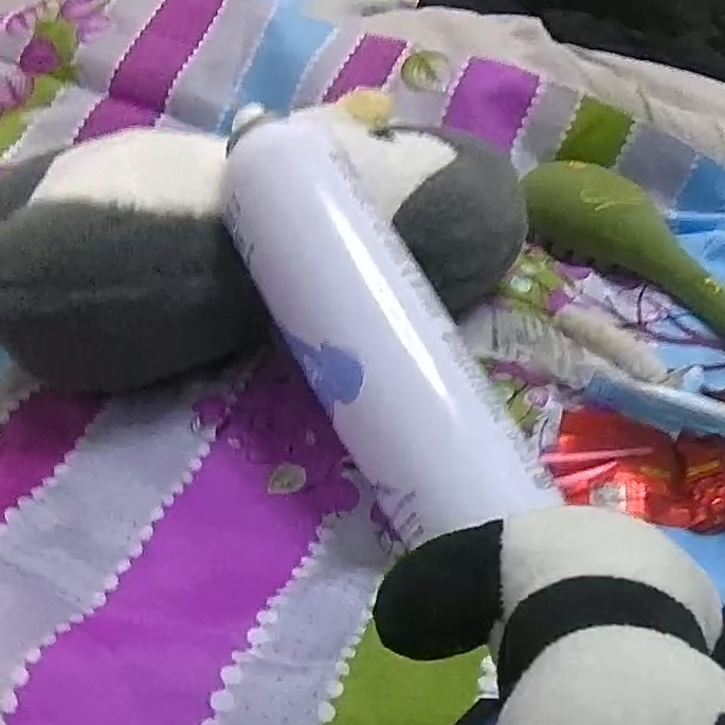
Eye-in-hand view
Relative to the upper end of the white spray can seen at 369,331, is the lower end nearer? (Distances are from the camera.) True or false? true
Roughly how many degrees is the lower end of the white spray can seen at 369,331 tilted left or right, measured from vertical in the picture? 29° right
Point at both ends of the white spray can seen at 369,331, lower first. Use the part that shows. 491,546 and 257,114
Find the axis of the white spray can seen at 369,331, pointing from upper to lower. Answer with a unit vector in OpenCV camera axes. (0.46, 0.81, -0.36)
